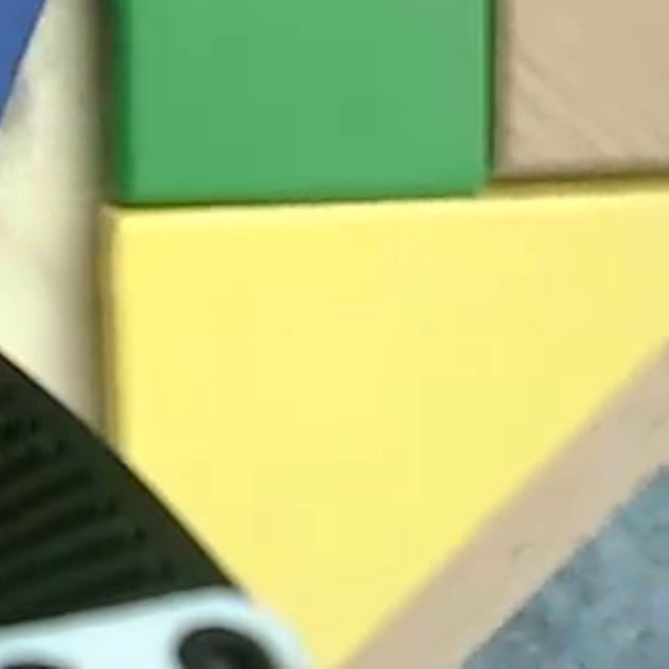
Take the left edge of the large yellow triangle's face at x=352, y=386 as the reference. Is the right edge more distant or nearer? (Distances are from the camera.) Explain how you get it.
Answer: Normal (right, down, forward): [0.32, 0.31, -0.89]
Result: more distant
